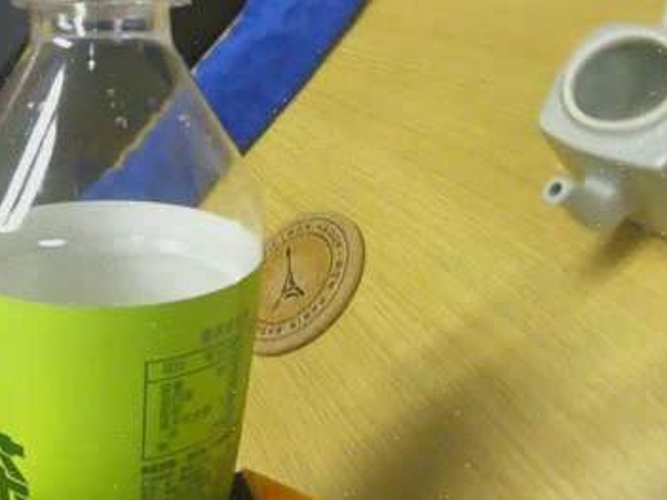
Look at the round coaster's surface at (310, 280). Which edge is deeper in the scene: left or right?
the left edge
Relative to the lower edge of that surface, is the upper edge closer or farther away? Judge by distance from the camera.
farther away
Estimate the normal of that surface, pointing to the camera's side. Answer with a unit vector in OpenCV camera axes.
(-0.58, -0.50, -0.64)
